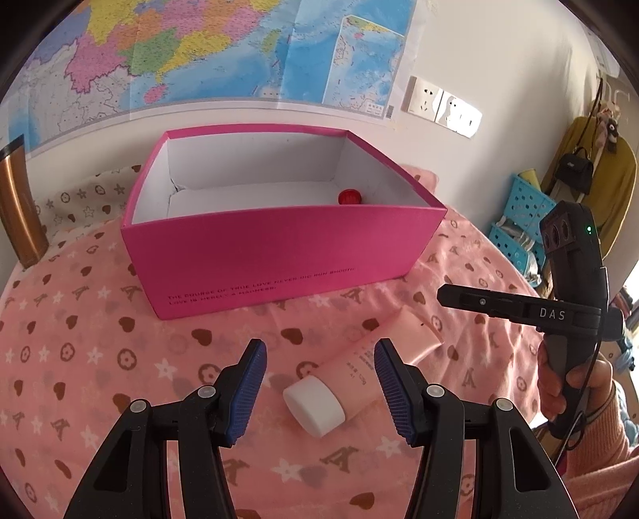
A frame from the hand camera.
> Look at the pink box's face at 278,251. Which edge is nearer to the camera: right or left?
left
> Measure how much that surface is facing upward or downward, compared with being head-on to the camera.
44 degrees down
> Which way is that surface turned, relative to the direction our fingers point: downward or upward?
down
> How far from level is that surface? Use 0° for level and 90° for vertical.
88 degrees
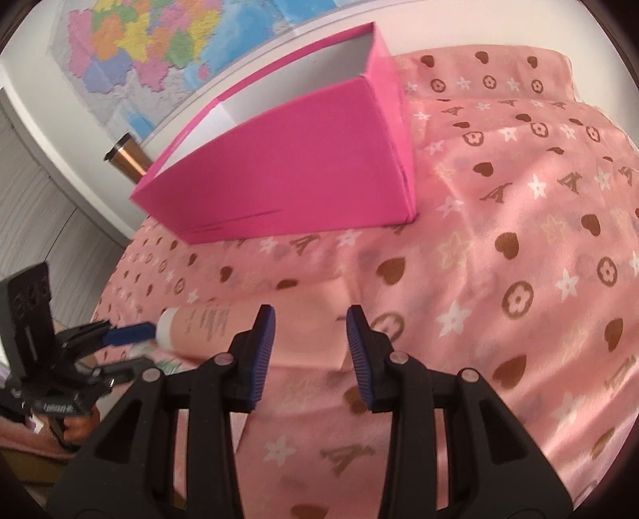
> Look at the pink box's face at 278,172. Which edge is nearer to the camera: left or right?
right
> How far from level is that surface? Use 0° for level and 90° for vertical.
87 degrees
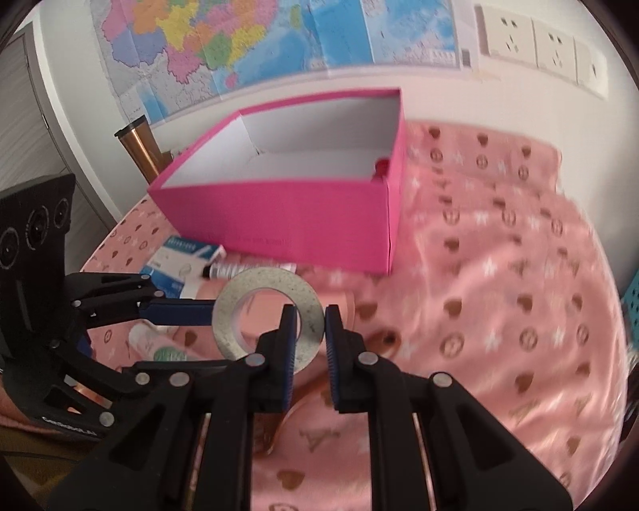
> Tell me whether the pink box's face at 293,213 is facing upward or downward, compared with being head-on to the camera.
down
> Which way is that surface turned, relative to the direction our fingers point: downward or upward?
down
